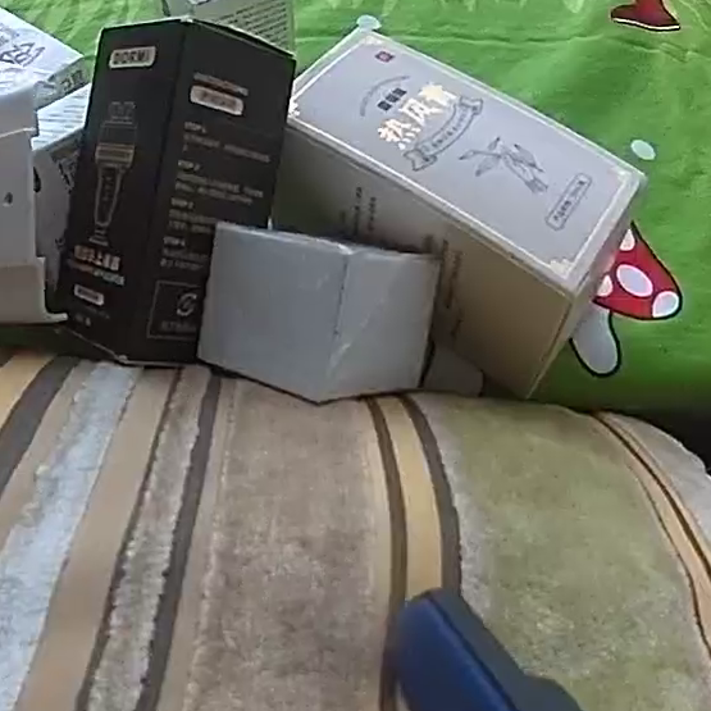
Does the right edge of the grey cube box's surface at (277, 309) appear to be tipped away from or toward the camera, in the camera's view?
Toward.

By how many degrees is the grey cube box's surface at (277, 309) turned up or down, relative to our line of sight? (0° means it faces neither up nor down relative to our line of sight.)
6° up.

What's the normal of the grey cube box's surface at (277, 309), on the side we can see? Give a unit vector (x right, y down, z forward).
x=-0.39, y=-0.05, z=-0.92

